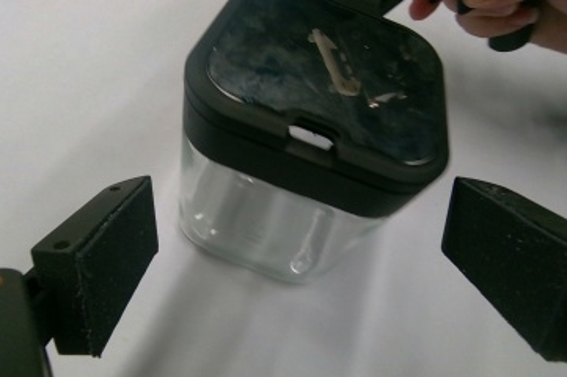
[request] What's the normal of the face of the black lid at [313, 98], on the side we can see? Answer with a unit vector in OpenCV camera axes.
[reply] x=0.25, y=-0.53, z=-0.81
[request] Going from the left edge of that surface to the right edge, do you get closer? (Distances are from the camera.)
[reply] nope
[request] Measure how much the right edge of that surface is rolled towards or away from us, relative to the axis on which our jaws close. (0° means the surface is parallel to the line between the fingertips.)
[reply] 12° away from us
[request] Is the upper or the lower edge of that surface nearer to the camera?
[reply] the lower edge
